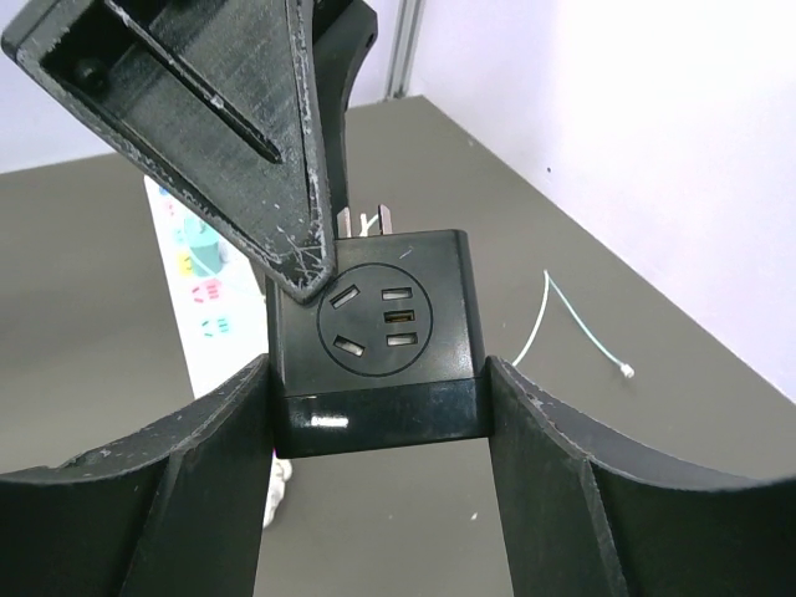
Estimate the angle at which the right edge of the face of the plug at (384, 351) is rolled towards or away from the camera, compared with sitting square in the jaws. 4 deg away
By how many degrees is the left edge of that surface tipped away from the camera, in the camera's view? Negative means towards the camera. -3
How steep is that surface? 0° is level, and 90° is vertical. 31 deg
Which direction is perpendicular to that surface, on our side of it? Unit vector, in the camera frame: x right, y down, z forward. [0.08, -0.19, -0.98]
